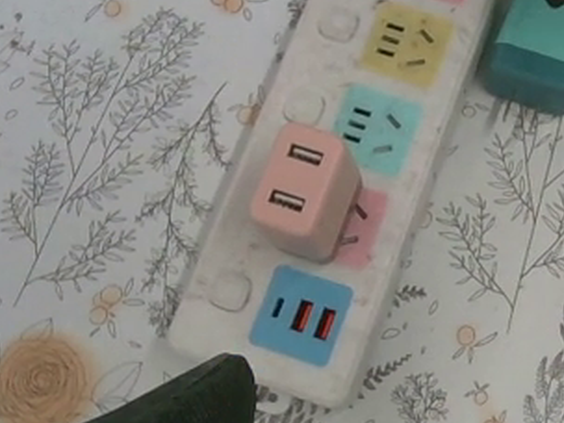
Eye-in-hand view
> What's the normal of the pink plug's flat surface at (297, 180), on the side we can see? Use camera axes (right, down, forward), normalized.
(-0.22, -0.27, -0.94)
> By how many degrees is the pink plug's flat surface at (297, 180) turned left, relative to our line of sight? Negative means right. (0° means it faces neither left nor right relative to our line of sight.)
12
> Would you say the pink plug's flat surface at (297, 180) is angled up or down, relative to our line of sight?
Up
